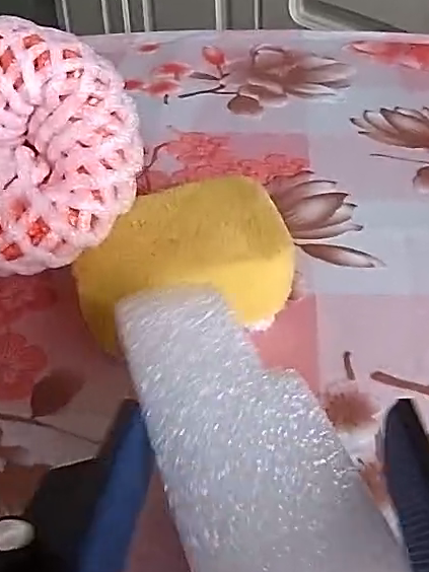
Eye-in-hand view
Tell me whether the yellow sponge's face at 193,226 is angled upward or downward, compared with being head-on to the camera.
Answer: Up
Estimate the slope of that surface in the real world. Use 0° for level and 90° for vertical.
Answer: 7 deg
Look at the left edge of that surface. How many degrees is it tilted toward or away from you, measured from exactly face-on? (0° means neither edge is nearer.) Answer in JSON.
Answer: {"direction": "toward", "degrees": 3}
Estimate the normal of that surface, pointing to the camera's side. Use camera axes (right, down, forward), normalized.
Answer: [0.06, -0.70, -0.71]
